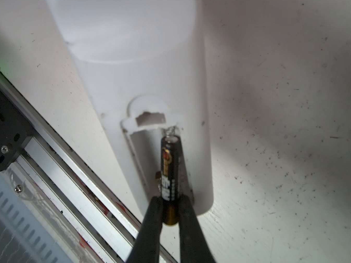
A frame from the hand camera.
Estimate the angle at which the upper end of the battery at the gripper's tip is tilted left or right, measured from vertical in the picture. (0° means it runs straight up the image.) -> 0°
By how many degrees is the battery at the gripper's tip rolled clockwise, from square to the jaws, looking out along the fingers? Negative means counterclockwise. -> 0
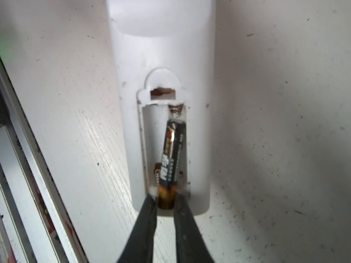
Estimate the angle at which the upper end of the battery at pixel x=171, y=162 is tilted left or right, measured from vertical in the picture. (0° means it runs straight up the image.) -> 8° right
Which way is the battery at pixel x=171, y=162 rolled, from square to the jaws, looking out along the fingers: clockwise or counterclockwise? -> Clockwise
